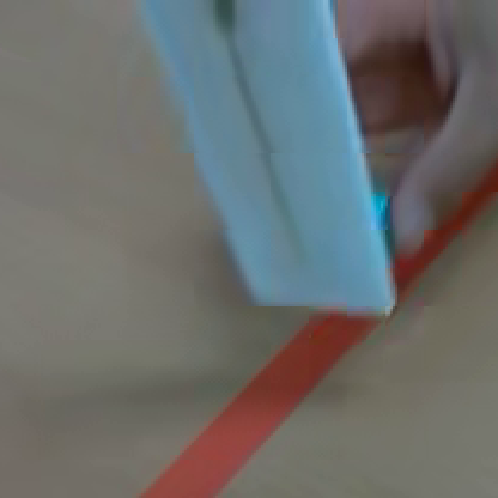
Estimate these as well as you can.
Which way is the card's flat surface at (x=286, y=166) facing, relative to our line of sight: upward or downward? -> down
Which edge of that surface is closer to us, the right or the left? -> right
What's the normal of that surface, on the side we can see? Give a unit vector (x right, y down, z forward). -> (-0.36, 0.62, -0.70)
